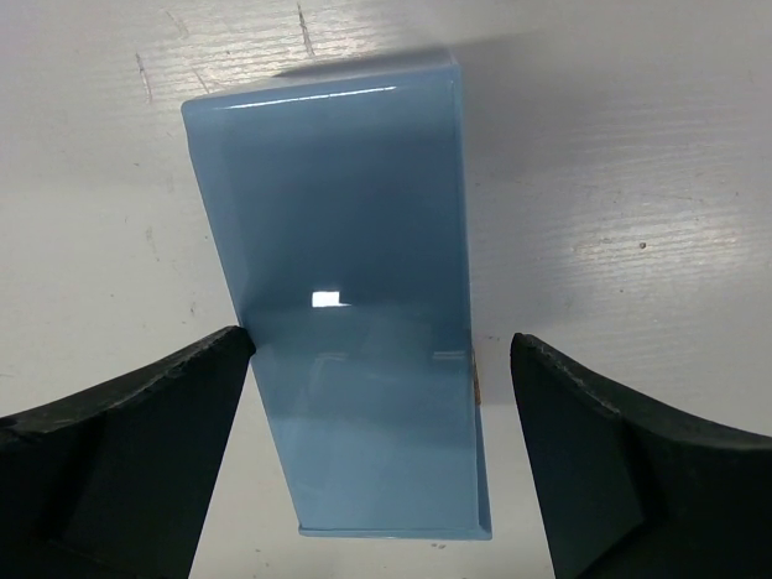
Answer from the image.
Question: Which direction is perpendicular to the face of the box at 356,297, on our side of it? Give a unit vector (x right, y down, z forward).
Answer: (-0.10, 0.46, -0.88)

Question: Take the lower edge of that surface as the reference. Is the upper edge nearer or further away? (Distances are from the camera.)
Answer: nearer

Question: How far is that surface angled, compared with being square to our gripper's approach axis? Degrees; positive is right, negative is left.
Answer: -5

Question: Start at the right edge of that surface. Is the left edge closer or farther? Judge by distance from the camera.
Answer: farther

